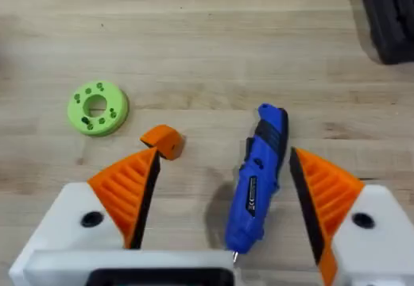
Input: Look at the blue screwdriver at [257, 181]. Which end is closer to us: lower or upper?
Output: lower
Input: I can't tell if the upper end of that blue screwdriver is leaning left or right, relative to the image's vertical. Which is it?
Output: right
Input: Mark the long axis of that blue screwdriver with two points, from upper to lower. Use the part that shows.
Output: [278, 106] and [235, 262]
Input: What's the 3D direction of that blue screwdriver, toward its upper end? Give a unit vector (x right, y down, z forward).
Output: (0.31, -0.91, 0.28)
